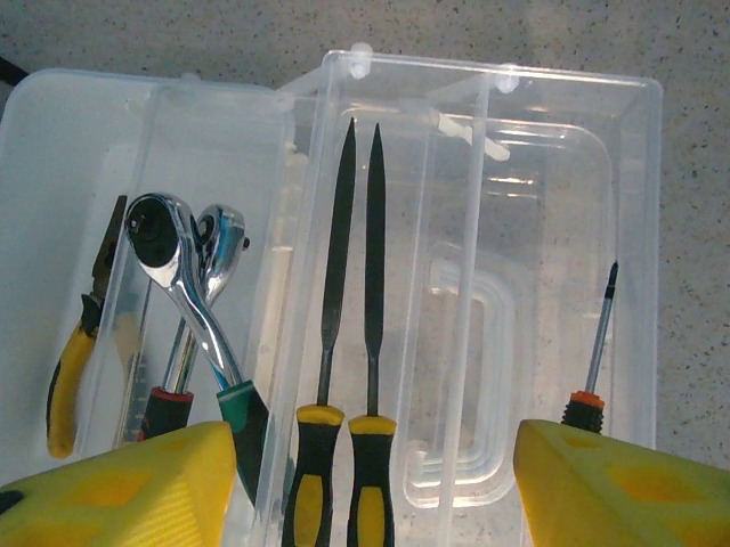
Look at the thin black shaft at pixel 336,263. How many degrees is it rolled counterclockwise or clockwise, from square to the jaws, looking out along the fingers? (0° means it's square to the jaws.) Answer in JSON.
{"direction": "clockwise", "degrees": 7}
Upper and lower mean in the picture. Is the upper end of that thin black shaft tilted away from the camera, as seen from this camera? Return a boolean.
true
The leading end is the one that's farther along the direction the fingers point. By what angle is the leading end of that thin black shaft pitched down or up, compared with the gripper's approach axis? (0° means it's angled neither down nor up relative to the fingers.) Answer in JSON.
{"direction": "up", "degrees": 51}
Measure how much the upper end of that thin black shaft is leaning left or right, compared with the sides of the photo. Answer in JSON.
{"direction": "right", "degrees": 6}
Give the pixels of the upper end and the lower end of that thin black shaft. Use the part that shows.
352,119 and 321,405
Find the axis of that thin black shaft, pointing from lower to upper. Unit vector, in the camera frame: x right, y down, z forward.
[0.09, -0.97, 0.23]
